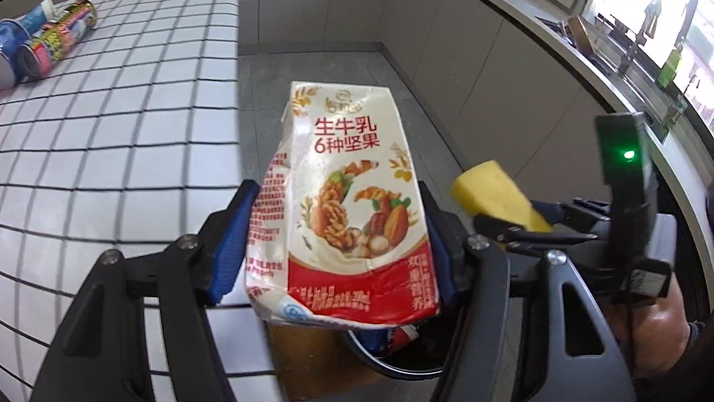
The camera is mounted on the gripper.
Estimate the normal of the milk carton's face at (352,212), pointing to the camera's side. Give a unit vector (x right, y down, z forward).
x=0.06, y=-0.42, z=-0.90
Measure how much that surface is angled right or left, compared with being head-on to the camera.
3° right
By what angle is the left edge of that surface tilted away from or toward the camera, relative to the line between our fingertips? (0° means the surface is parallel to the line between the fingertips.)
2° away from the camera
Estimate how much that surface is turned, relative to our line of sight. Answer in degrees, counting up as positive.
23
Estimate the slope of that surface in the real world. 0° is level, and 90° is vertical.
11°
